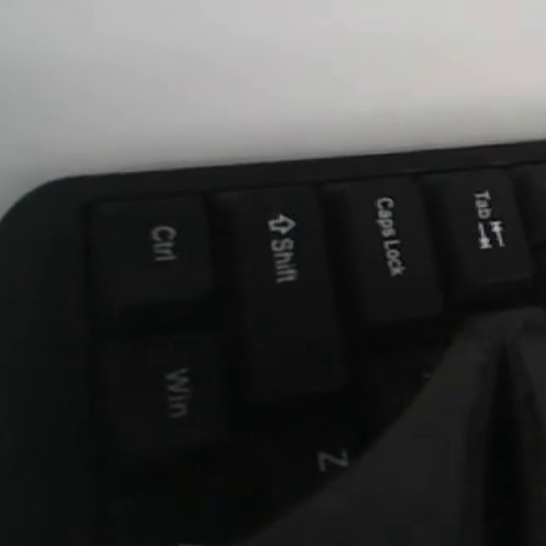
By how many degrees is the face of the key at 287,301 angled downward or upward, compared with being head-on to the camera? Up by 20°
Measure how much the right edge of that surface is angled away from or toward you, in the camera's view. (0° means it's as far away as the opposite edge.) Away by 5°
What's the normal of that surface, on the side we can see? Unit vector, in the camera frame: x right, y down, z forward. x=0.07, y=-0.37, z=-0.93
